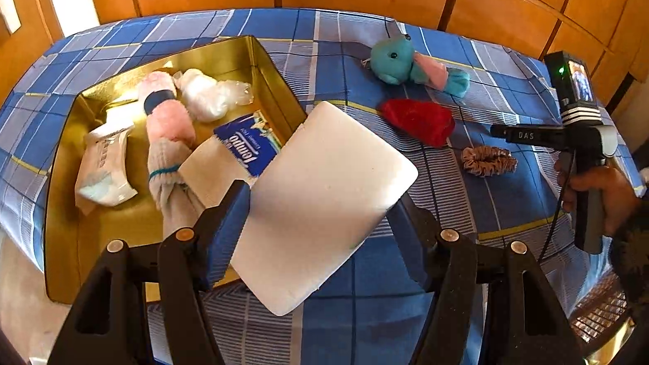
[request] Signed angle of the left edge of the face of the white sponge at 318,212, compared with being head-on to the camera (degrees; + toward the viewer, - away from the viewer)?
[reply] -13
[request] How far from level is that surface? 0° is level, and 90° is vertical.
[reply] 28 deg
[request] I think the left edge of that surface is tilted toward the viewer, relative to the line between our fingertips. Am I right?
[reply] no
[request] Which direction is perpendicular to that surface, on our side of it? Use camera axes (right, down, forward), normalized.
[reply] [-0.21, -0.13, -0.97]
